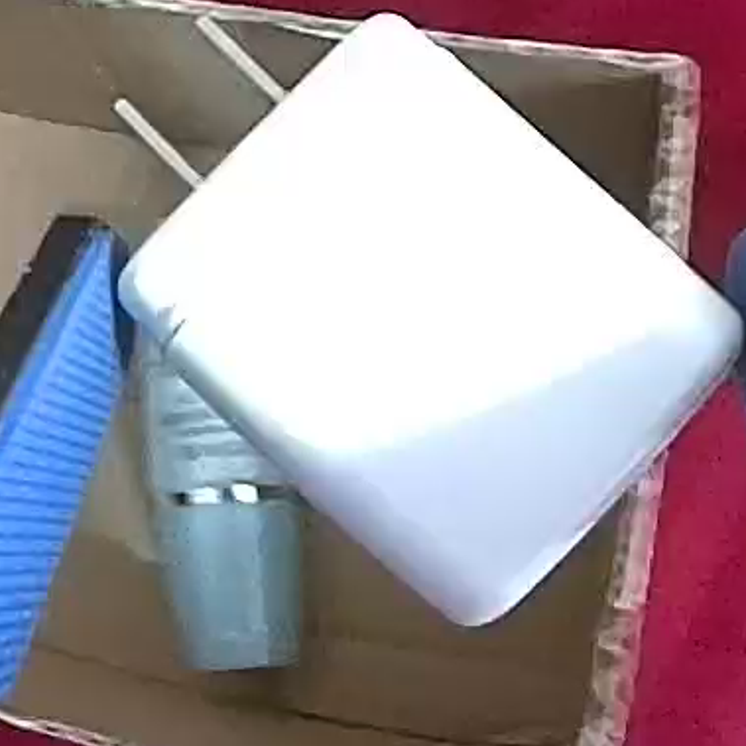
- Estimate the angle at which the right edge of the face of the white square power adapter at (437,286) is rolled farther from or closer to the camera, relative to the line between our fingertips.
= closer to the camera by 1 degree
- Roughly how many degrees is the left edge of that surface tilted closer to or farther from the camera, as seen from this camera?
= farther from the camera by 1 degree
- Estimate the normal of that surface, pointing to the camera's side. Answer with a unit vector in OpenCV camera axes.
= x=-0.07, y=-0.03, z=-1.00
